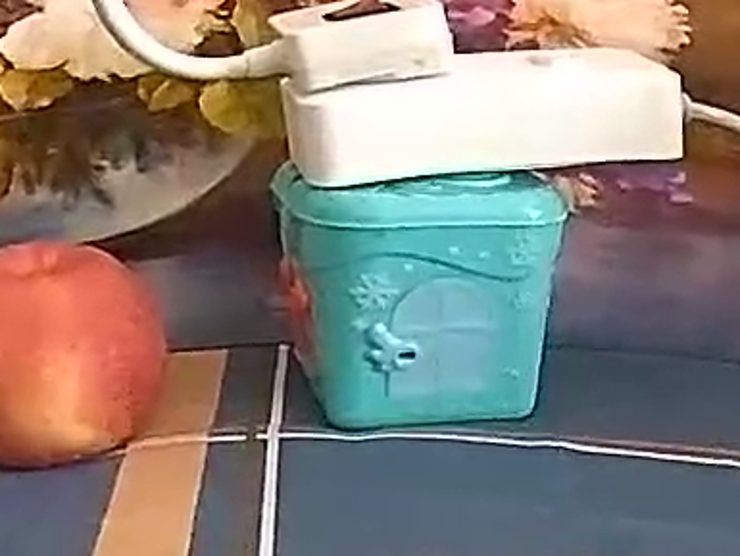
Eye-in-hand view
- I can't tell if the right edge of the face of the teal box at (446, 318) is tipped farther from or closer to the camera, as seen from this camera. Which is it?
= Farther from the camera.
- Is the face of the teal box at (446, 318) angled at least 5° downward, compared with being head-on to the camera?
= Yes.
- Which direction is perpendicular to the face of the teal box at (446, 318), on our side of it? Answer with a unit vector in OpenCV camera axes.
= [0.22, 0.34, -0.91]
